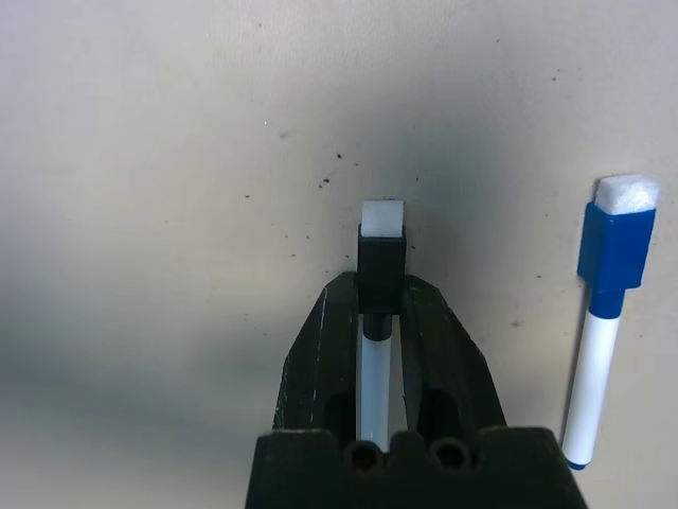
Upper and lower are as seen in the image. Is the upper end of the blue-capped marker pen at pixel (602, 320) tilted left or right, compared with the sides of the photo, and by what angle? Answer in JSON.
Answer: {"direction": "right", "degrees": 11}
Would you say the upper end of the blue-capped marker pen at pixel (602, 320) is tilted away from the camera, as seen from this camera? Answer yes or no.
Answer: No
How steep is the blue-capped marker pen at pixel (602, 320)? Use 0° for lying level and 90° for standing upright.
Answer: 0°
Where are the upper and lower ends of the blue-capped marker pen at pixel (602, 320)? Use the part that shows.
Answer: (629, 175) and (573, 468)
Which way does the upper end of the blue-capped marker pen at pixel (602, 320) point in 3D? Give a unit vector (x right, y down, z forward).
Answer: [-0.12, -0.89, -0.43]
